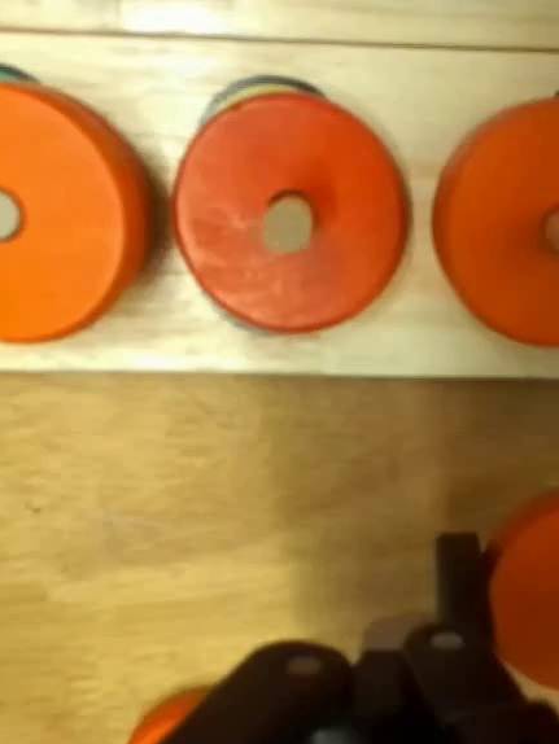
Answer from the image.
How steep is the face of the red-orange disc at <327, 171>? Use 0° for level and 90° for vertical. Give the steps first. Normal (right, down, forward): x=-0.07, y=0.23, z=-0.97
Up: x=-0.09, y=0.20, z=-0.97
Result: 2 degrees
